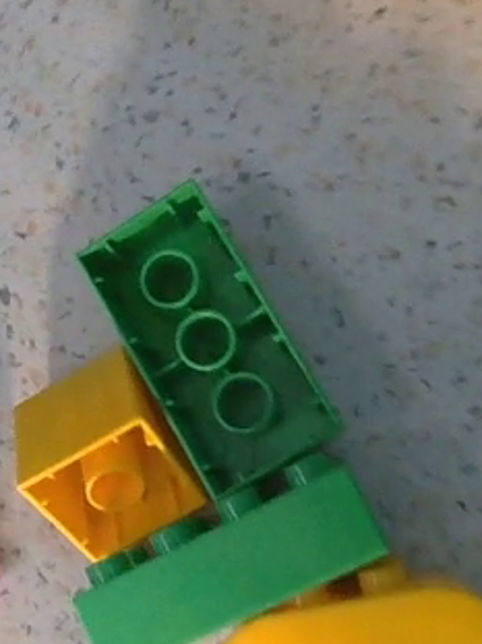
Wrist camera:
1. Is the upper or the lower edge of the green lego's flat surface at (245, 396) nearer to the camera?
Lower
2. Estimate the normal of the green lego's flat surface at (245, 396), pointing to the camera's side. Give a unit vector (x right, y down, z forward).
(-0.12, -0.25, -0.96)
